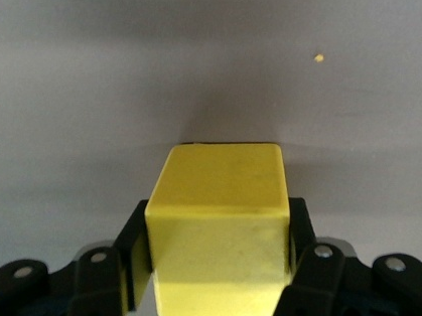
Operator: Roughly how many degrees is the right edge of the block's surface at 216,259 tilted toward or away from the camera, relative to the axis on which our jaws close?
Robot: toward by 2 degrees
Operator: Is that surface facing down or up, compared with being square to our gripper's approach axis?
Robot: down
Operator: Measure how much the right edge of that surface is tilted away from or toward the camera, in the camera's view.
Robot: toward by 7 degrees
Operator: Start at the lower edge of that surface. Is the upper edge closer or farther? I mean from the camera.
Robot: closer
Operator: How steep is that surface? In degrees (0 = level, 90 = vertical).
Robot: 1 degree
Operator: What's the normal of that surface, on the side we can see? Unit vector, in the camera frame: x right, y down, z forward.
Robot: [-0.12, 0.47, -0.87]
